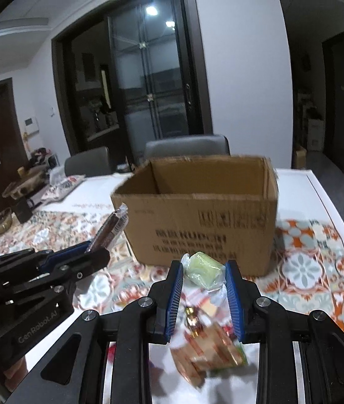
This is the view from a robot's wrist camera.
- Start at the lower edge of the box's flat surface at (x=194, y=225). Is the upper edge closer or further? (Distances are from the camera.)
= Closer.
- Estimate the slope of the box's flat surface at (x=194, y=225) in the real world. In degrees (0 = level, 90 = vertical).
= 90°.
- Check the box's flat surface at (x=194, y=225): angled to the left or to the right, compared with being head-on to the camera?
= To the left.
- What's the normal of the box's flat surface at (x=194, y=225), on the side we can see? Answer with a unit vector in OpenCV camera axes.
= (-0.35, 0.55, -0.76)
